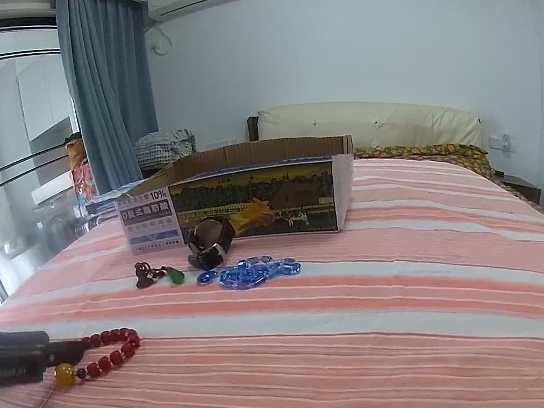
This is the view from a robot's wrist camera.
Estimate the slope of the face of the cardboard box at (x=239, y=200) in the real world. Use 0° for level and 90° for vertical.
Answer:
89°.
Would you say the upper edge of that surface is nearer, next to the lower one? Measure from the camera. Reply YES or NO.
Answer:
YES
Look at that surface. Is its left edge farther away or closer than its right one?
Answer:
Farther away.
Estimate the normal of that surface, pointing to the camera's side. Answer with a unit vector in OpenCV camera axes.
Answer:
(-0.21, 0.30, -0.93)
